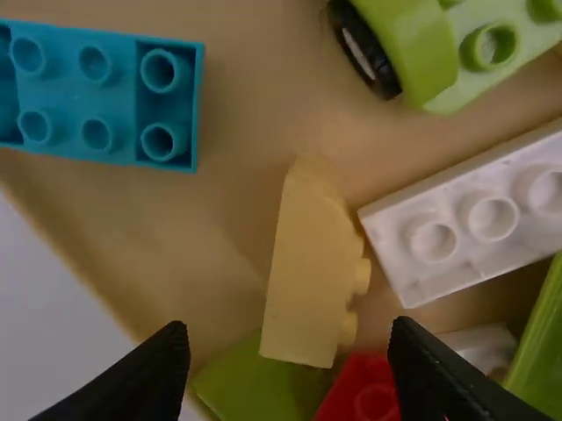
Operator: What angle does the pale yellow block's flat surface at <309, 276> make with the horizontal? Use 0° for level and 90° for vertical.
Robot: 1°
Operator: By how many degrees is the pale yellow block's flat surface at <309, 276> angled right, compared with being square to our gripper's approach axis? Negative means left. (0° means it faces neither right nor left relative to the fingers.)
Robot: -6
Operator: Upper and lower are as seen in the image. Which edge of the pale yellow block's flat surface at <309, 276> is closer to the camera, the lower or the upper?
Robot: the upper edge
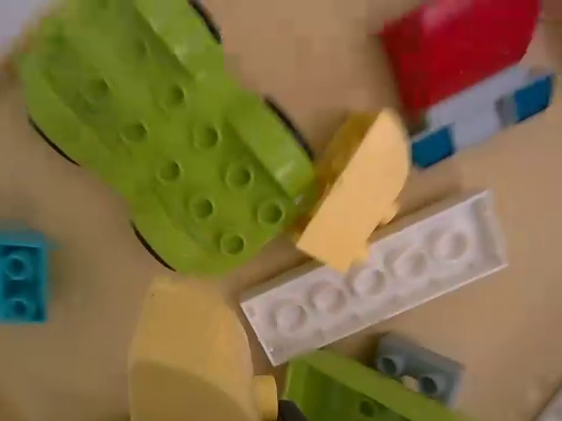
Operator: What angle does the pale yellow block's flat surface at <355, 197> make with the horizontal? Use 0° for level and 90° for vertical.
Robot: 3°
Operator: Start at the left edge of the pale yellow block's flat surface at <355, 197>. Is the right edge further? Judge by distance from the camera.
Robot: yes
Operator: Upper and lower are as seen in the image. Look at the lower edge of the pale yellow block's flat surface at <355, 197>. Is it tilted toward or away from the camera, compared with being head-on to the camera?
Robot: away from the camera
